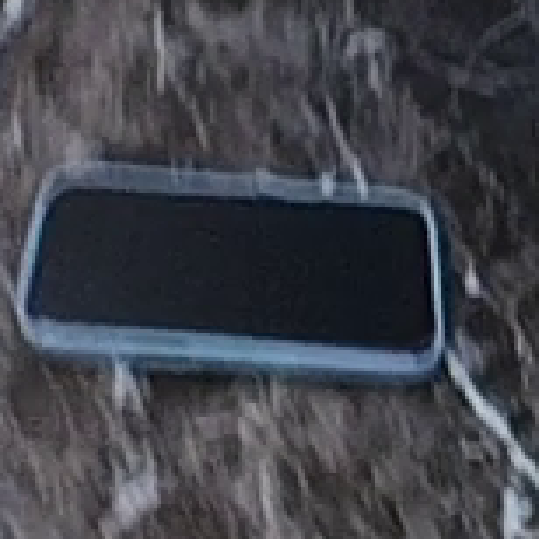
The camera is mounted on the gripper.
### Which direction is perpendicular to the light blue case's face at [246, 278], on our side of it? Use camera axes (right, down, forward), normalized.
(-0.03, -0.62, -0.79)

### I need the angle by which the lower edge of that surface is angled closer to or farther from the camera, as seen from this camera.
closer to the camera by 38°

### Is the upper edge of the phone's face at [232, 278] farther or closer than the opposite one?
farther

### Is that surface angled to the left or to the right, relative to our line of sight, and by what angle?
to the left by 4°

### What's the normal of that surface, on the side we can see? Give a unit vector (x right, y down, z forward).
(-0.03, -0.62, -0.79)

